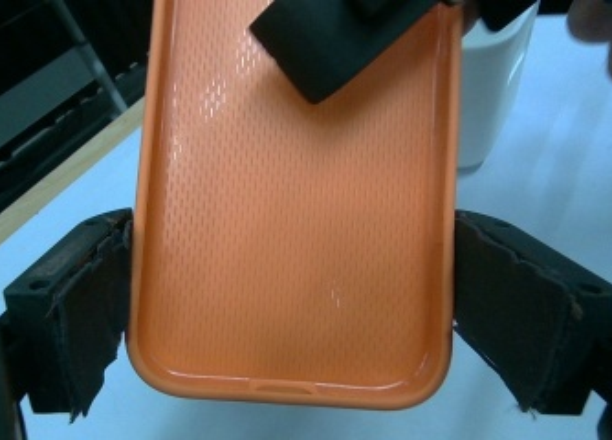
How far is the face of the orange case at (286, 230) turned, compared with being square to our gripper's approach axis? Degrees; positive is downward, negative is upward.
-23

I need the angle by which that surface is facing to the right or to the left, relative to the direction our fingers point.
1 degree to the left

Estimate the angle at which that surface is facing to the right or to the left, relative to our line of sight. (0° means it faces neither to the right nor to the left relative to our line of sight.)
4 degrees to the right

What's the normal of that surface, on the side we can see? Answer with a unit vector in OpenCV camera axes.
(0.12, -0.09, -0.99)

